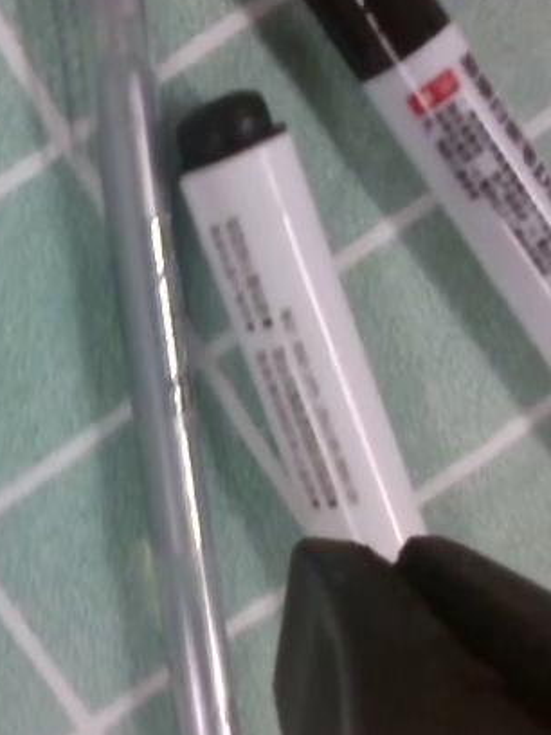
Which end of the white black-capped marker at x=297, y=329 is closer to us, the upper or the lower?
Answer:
Upper.
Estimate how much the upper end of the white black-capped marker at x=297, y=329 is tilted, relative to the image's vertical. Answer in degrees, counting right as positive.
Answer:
-19
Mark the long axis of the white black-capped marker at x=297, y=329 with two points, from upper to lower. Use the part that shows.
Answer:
x=220, y=98 and x=378, y=563
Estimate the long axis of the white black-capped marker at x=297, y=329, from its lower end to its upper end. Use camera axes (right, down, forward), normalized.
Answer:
x=-0.31, y=-0.93, z=-0.21
